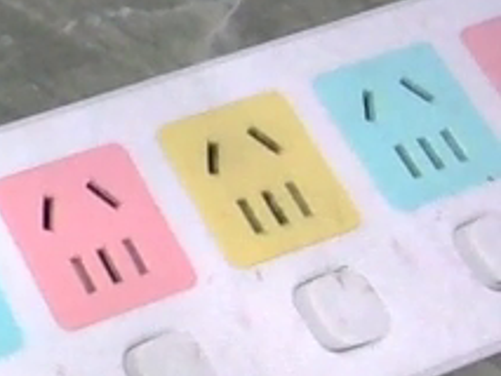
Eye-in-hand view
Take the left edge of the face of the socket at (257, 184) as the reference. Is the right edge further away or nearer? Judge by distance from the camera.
further away
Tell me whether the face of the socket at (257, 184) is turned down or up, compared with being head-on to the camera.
up
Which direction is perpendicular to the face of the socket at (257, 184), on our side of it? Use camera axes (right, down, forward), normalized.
[0.58, -0.34, -0.74]
